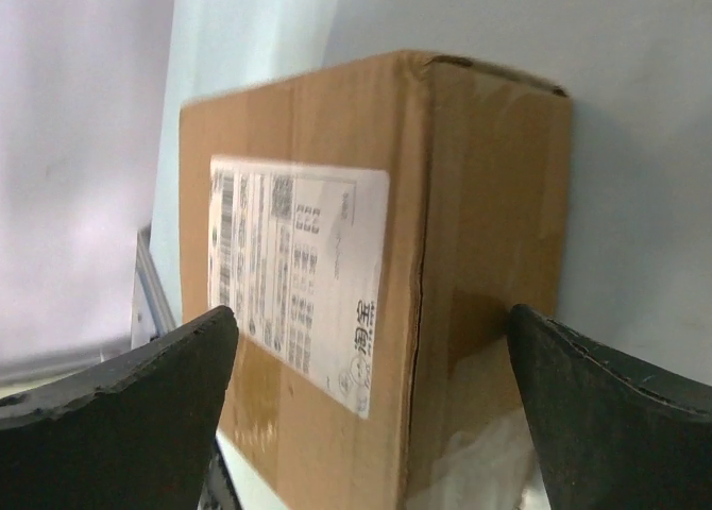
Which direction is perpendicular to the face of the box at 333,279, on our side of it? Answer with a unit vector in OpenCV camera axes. x=-0.79, y=0.06, z=-0.61
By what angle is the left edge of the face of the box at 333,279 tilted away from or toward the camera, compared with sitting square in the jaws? 49° away.
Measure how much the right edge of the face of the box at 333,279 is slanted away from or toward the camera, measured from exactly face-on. 55° toward.
